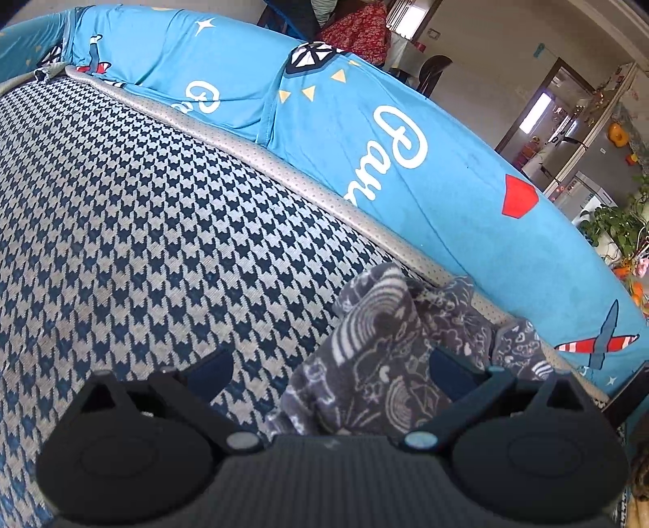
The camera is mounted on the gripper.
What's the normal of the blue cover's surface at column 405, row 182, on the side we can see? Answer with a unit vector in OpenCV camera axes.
x=-0.24, y=0.32, z=-0.92
